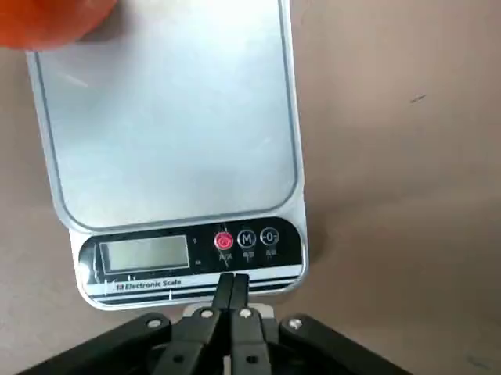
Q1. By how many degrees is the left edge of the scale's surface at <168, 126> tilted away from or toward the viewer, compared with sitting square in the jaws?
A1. toward by 3°

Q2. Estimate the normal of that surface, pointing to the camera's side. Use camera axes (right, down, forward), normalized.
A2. [0.04, 0.07, -1.00]

